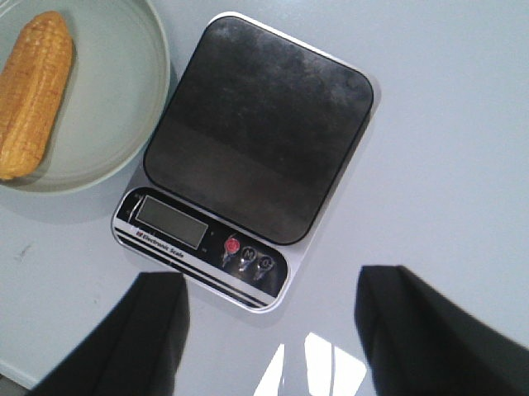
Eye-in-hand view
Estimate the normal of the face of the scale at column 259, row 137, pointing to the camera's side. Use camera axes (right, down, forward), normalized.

[-0.04, -0.01, -1.00]

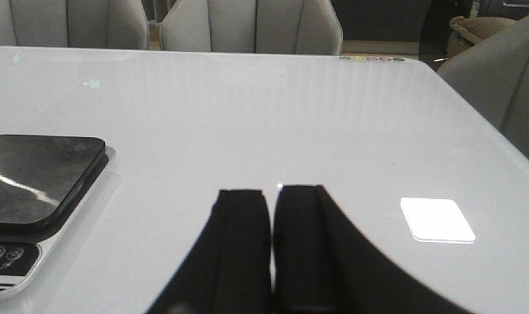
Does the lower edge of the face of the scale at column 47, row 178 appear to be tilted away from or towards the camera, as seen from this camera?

towards

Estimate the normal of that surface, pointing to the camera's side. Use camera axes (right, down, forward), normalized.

[0.03, -0.85, -0.53]

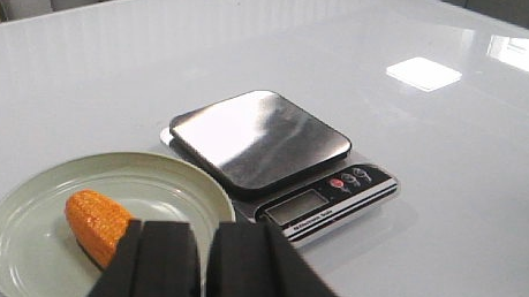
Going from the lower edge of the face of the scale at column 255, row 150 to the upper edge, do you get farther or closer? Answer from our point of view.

farther

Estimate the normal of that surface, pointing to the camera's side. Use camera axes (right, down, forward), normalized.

[0.07, -0.83, -0.56]

